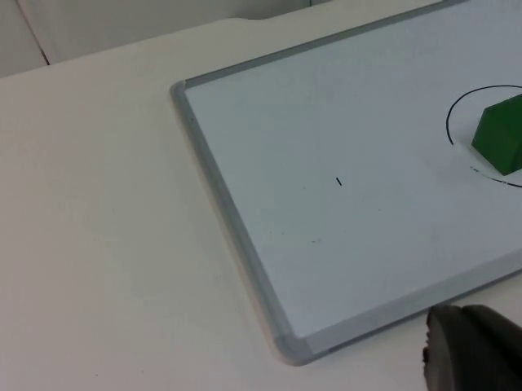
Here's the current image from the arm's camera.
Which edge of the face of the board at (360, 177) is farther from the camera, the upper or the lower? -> upper
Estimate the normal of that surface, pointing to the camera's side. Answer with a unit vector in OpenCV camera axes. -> [-0.10, -0.65, -0.75]
